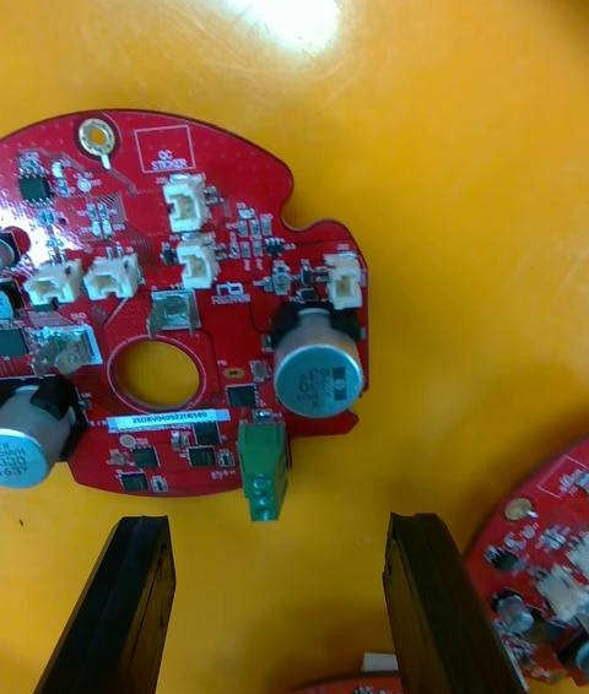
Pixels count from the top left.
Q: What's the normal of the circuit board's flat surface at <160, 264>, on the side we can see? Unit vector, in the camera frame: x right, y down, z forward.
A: x=0.03, y=0.53, z=-0.85
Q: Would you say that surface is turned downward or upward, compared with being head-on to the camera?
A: Down.
